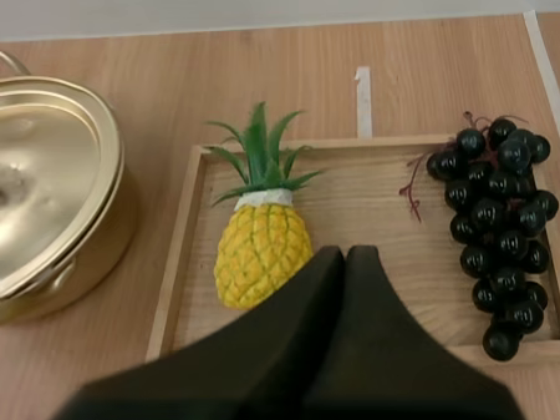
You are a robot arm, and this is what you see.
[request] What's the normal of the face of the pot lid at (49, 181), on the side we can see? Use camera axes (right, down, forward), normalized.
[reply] (-0.16, -0.47, -0.87)
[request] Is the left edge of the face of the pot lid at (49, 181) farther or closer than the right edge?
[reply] Farther.
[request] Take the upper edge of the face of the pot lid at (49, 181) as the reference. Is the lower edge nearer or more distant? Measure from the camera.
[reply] Nearer.
